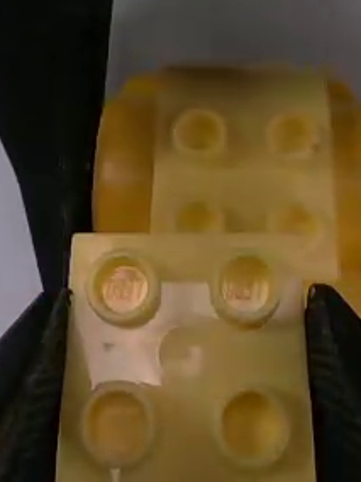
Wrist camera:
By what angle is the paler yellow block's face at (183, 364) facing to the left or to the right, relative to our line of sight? 0°
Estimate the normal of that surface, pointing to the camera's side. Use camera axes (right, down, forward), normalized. [0.00, -0.20, -0.98]
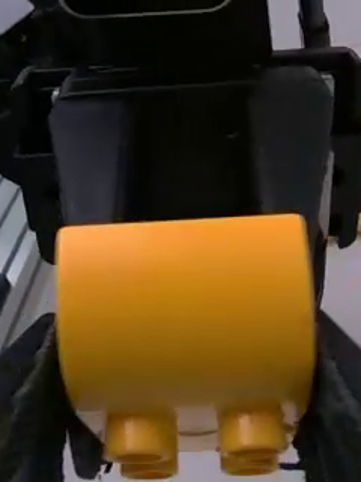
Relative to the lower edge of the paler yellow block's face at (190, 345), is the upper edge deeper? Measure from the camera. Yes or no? no
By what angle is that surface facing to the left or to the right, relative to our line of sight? right by 2°
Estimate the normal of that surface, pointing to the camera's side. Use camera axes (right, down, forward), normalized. [0.02, 0.44, -0.90]
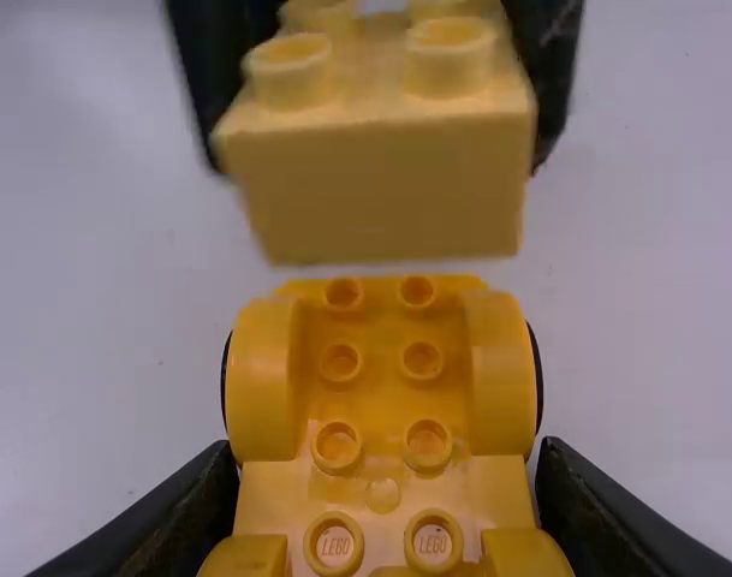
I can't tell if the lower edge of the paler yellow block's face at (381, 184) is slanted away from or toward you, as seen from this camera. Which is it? away
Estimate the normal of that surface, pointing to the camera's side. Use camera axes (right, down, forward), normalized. [-0.07, 0.65, -0.76]
